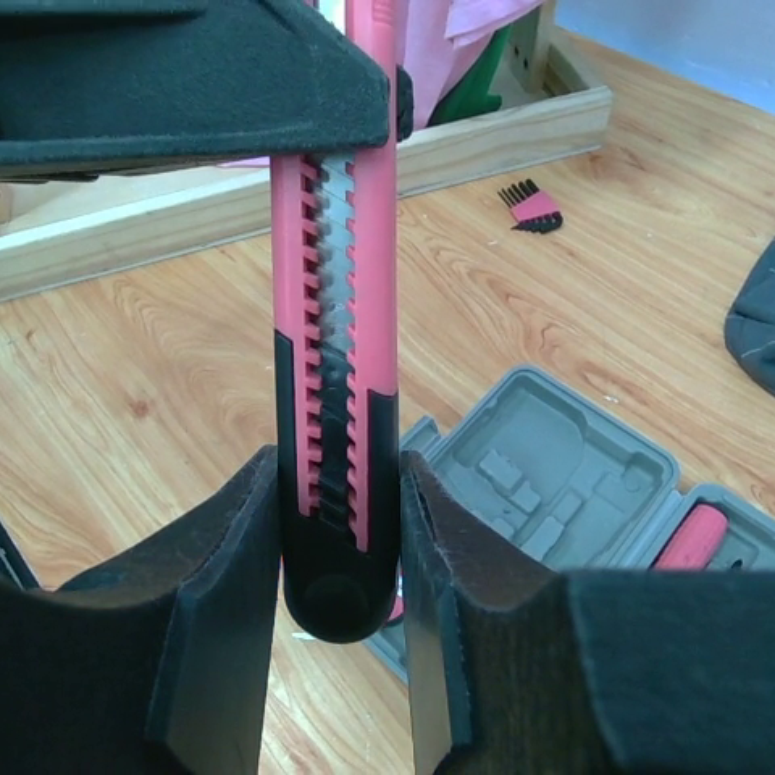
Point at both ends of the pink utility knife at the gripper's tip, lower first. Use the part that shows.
column 341, row 642 and column 335, row 114
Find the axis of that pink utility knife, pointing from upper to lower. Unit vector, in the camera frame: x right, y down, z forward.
x=-0.01, y=0.97, z=0.23
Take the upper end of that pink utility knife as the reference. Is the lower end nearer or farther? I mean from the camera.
farther
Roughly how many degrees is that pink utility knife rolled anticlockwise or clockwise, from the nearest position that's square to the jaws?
0 deg
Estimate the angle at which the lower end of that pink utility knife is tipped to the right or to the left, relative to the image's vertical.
right by 1 deg
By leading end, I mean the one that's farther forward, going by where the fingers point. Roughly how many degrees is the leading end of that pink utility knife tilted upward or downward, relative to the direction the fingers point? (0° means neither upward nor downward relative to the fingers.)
up by 53 deg
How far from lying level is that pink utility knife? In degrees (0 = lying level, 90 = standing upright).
46 deg
